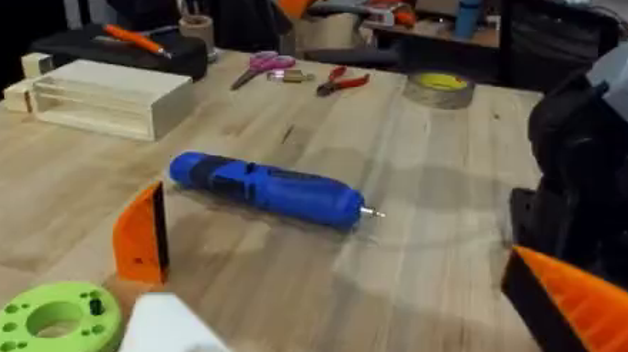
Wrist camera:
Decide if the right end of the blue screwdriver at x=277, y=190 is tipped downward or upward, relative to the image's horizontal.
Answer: down
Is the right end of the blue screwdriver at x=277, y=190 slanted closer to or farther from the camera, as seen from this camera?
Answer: closer
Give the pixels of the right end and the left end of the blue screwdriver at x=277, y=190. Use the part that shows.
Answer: x=382, y=217 and x=171, y=163
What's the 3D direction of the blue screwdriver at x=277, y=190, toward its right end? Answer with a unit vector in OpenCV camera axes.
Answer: [0.93, 0.22, -0.30]
